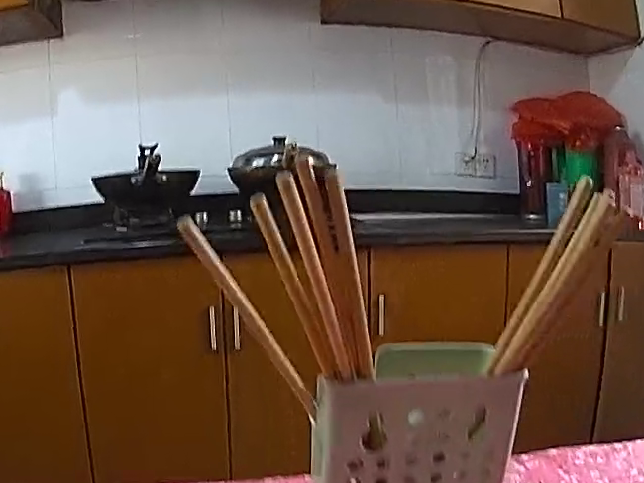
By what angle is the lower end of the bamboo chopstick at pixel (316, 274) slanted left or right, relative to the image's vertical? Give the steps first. Ends: lower (348, 379); upper (281, 171)
Result: Right by 18 degrees
